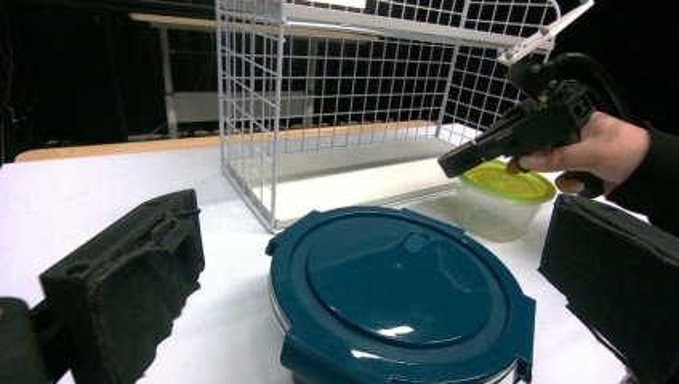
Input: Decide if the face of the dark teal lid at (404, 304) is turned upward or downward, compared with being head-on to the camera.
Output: Up.
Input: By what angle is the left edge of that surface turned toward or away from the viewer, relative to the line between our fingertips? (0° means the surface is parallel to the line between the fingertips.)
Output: 7 degrees toward.
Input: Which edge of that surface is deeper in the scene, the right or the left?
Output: Right.
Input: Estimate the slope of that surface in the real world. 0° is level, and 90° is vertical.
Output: 1 degree.
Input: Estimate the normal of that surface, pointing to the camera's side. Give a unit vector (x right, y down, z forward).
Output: x=0.13, y=-0.87, z=-0.47
